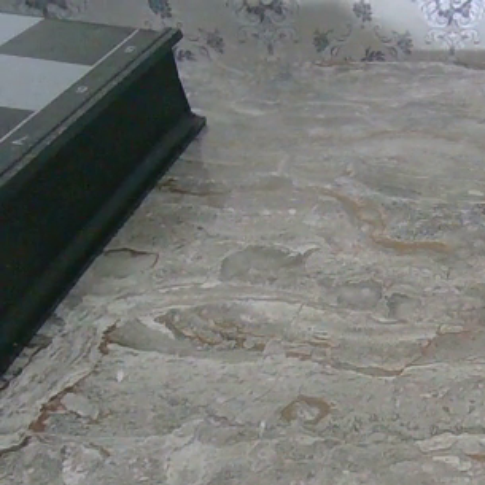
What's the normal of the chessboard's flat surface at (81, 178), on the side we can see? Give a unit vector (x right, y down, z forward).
(0.92, 0.07, -0.37)
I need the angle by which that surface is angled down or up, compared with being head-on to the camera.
4 degrees down
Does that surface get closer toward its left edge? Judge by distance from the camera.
yes
